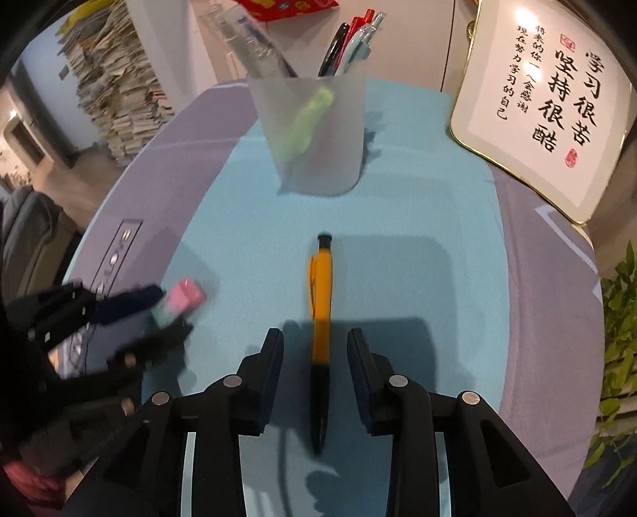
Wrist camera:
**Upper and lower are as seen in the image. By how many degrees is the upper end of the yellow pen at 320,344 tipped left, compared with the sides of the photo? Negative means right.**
-1

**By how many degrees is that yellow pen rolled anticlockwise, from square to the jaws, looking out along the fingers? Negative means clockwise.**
-1

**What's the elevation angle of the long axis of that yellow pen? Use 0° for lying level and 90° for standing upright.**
1 degree

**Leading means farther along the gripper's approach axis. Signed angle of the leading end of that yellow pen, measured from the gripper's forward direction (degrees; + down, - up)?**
-52

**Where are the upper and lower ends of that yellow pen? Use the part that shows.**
321,233 and 318,454

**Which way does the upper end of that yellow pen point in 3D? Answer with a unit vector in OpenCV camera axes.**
[0.01, -0.90, 0.44]

